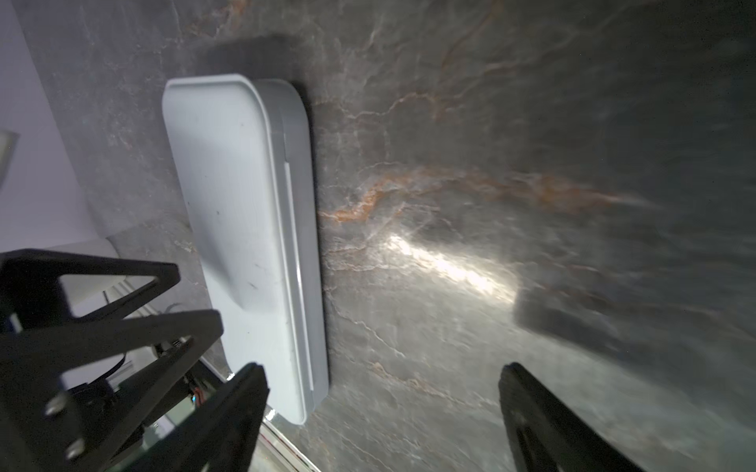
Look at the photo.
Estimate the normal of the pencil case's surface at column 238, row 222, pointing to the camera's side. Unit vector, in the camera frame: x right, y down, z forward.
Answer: [-0.50, 0.34, -0.80]
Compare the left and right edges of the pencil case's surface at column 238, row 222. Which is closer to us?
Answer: The right edge.
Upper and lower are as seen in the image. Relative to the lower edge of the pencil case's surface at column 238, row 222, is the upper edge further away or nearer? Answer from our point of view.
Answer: Nearer.
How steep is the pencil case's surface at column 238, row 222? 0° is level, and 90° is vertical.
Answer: 0 degrees.
